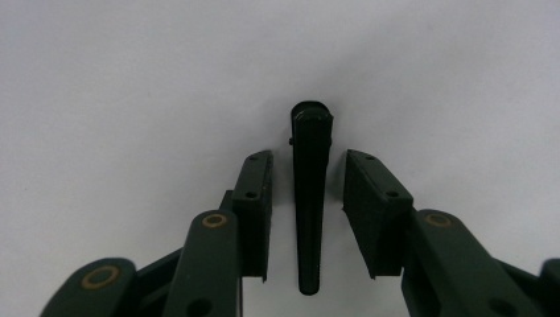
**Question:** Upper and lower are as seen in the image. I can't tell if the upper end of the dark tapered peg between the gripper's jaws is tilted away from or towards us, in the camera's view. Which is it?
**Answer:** towards

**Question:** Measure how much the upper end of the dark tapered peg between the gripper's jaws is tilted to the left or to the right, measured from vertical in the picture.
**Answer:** 0°

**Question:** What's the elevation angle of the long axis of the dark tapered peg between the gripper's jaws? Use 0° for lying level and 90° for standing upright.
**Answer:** 3°

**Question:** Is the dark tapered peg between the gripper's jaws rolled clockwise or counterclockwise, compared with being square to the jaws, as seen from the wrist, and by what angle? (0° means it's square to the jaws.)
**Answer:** 2° CCW

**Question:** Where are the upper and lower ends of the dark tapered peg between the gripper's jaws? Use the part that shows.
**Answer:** (x=310, y=101) and (x=309, y=295)

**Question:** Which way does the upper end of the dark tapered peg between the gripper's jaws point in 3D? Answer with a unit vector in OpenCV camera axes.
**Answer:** [-0.03, -0.95, -0.31]

